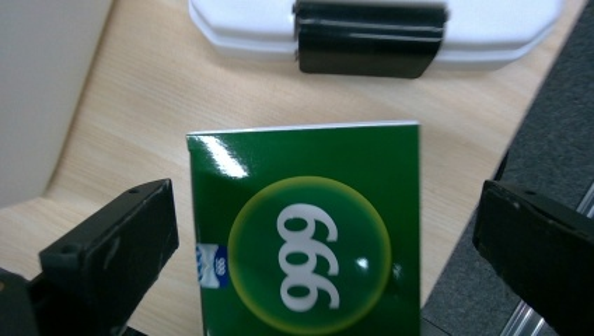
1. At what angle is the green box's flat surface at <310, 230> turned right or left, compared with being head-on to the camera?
0°
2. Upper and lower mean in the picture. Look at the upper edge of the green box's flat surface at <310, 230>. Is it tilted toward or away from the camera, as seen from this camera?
toward
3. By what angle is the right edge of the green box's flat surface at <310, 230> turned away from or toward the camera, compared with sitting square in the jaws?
3° toward
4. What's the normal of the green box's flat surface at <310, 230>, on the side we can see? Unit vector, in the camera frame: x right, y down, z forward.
[-0.04, 0.11, -0.99]
